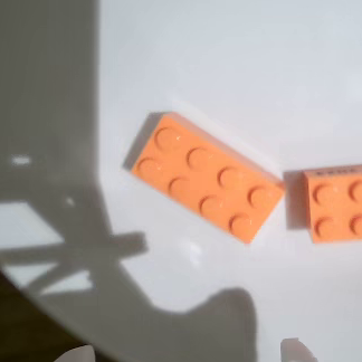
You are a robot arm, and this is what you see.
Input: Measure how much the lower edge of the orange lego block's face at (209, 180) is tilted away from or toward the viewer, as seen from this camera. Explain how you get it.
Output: Normal (right, down, forward): (-0.13, 0.05, -0.99)
Result: 3 degrees away
